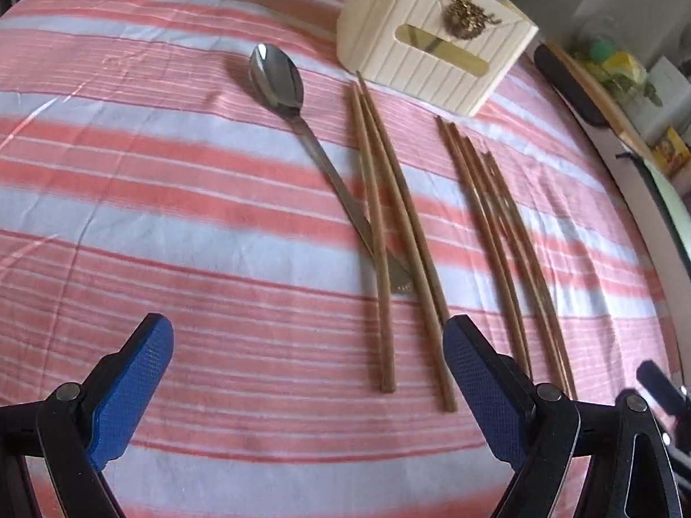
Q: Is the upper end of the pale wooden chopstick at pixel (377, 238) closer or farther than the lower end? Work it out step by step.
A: Ends: upper (355, 85); lower (390, 392)
Axis, lower to upper (right, down, forward): (-0.05, -0.89, 0.45)
Result: farther
